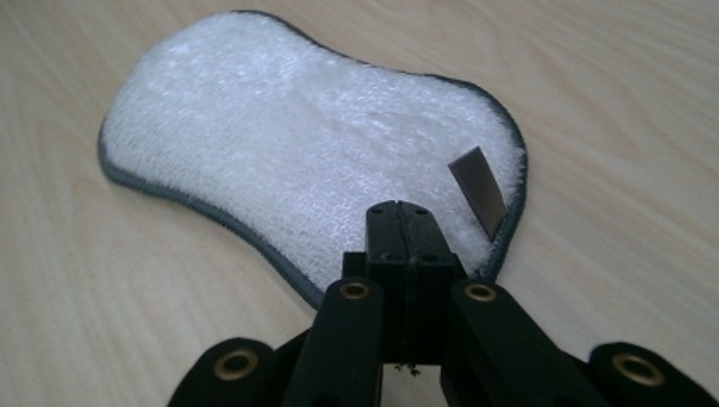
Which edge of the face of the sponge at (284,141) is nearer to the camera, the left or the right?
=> right
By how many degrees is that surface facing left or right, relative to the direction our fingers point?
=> 7 degrees left
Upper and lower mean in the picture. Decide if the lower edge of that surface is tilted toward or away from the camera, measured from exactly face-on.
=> toward
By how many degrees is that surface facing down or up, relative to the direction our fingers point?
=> 40 degrees up
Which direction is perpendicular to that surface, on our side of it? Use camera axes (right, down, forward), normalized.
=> [-0.08, -0.37, -0.93]
